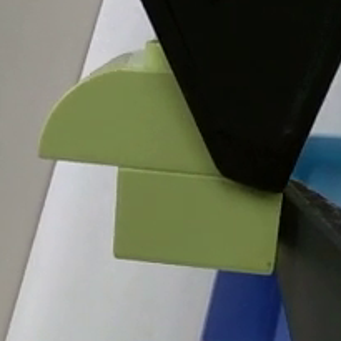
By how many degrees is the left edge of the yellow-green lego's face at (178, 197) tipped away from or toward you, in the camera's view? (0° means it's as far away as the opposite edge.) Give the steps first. Normal (right, down, forward): (-0.03, 0.25, -0.97)
Result: Away from me by 1°.
